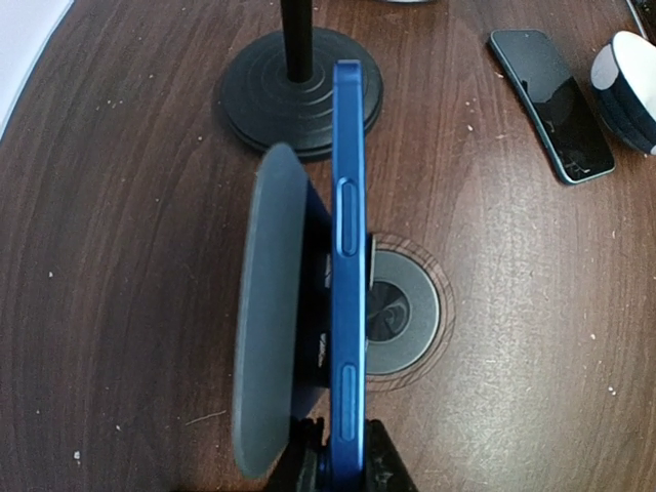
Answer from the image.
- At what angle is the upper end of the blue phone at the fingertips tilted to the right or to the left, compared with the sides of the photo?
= to the right by 1 degree
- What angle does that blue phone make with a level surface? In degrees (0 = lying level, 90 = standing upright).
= 1 degree
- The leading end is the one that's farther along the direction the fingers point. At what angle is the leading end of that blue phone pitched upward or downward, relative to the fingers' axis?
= upward by 56 degrees
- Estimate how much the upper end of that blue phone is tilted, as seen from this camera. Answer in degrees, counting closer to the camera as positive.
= -10
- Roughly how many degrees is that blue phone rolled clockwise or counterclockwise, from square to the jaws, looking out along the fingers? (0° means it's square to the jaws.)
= clockwise by 1 degree
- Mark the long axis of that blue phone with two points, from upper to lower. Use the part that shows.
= (x=349, y=60) and (x=345, y=491)
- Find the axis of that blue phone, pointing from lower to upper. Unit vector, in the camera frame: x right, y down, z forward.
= [0.02, -0.98, 0.20]
